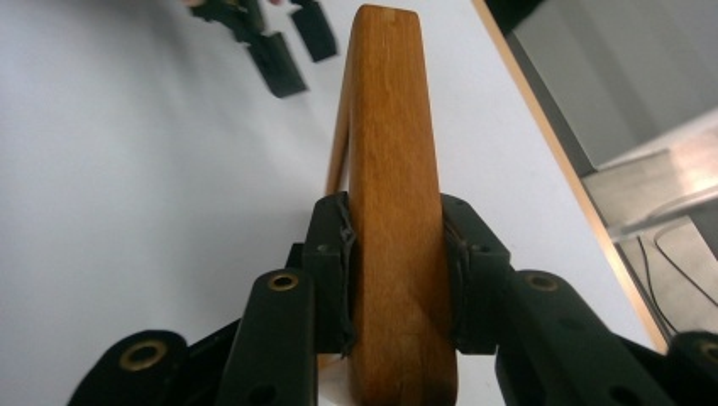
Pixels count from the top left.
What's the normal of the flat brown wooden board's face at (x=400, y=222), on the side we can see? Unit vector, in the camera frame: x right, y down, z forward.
x=0.19, y=-0.40, z=-0.90

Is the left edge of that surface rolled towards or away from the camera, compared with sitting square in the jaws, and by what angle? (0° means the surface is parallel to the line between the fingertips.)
Towards by 10 deg.

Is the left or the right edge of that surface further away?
Right.

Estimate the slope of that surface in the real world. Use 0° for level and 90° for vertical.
15 deg.

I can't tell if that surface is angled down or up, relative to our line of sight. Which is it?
Up.

